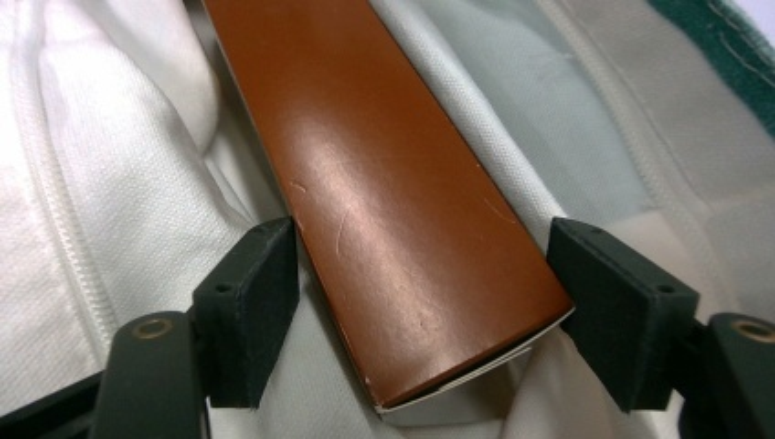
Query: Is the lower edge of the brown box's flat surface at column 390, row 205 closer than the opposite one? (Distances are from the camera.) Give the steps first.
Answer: Normal (right, down, forward): x=0.03, y=-0.40, z=-0.91
Result: Yes.
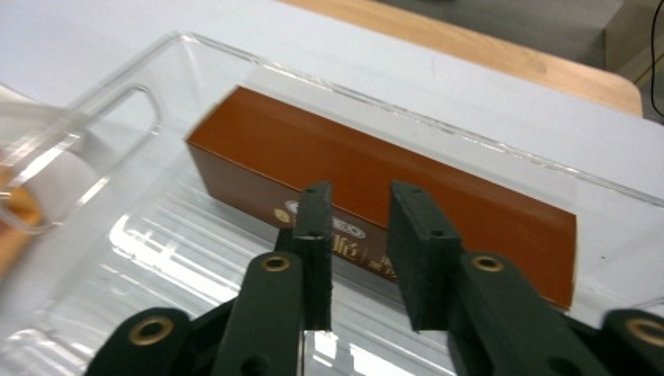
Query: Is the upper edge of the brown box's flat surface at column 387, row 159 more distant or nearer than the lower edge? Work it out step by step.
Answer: Normal (right, down, forward): x=0.04, y=-0.56, z=-0.83
Result: More distant.
